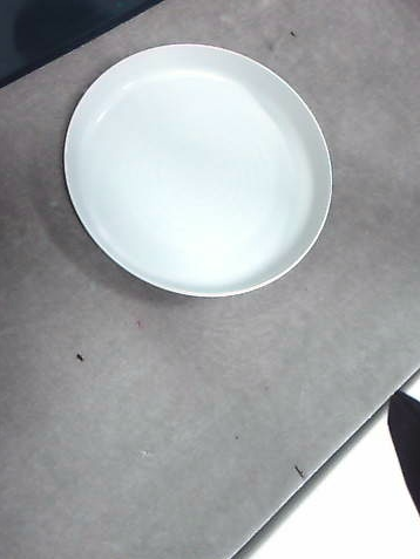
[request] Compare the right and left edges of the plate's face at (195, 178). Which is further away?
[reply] Right
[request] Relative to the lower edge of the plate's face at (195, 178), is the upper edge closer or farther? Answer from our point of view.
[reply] Farther
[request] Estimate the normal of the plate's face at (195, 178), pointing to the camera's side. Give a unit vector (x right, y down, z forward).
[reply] (0.22, -0.23, -0.95)
